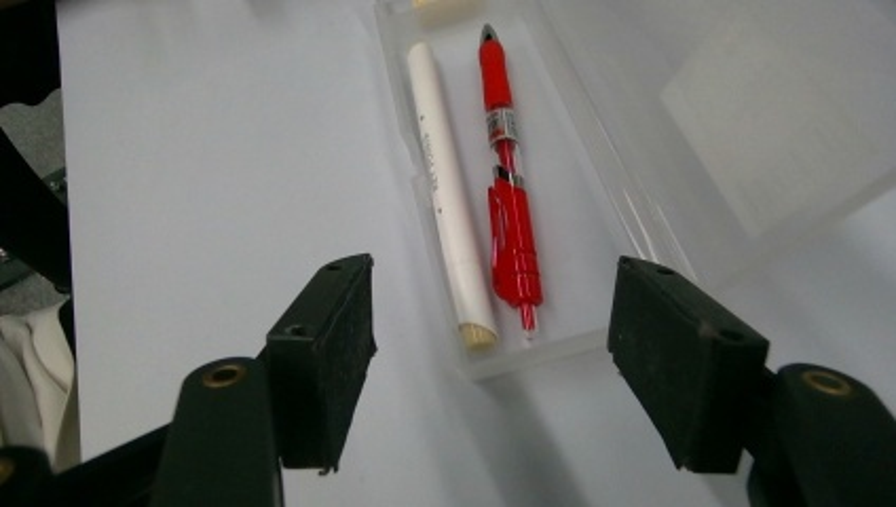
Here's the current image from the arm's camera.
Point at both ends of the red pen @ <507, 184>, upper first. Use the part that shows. <490, 25> and <522, 331>
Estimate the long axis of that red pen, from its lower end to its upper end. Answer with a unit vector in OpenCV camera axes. x=-0.03, y=-0.91, z=0.42
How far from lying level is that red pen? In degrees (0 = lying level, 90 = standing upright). 2°
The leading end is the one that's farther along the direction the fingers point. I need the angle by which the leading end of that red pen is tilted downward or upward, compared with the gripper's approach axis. 47° up
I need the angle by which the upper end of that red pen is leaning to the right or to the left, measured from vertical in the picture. 6° left
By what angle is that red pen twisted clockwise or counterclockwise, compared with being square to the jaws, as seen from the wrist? 3° CCW
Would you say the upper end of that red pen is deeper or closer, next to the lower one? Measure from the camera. deeper
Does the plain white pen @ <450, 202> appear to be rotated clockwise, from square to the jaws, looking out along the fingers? no
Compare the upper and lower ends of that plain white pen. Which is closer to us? lower
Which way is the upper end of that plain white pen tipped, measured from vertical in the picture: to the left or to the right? left
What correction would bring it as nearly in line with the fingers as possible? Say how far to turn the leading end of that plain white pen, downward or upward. turn it 45° down
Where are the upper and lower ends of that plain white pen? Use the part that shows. <416, 43> and <481, 350>
